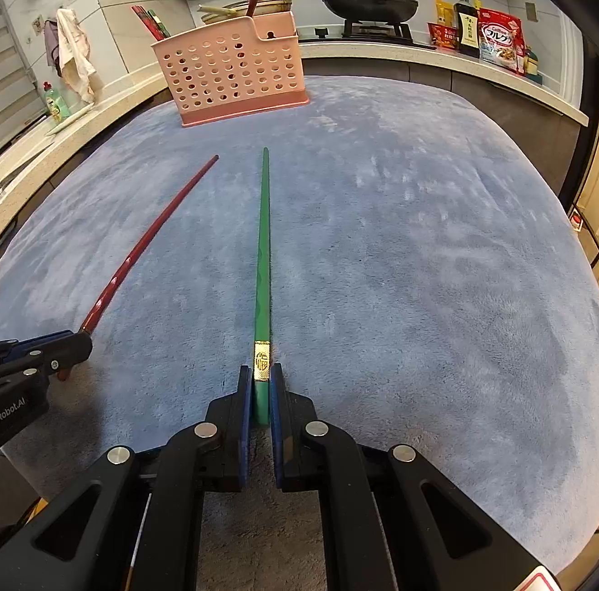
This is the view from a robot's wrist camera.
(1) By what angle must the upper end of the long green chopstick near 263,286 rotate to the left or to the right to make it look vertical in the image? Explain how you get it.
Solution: Ends: upper 265,147; lower 260,426
Result: turn it 1° to the left
